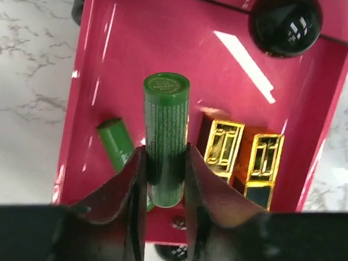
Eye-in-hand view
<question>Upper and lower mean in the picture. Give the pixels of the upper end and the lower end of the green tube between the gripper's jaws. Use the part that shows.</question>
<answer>(165, 73) and (166, 207)</answer>
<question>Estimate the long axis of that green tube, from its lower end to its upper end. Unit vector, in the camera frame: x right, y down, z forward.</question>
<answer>[0.00, -0.81, -0.59]</answer>
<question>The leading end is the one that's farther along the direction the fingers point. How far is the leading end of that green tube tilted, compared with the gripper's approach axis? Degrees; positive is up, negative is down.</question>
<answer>73</answer>
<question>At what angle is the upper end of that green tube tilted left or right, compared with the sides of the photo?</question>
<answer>1° left.</answer>
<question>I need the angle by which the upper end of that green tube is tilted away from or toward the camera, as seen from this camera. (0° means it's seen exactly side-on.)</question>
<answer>40° toward the camera.</answer>
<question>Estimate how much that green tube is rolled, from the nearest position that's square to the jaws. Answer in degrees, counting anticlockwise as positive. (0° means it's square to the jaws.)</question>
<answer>0</answer>
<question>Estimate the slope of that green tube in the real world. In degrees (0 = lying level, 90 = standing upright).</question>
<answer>32°.</answer>
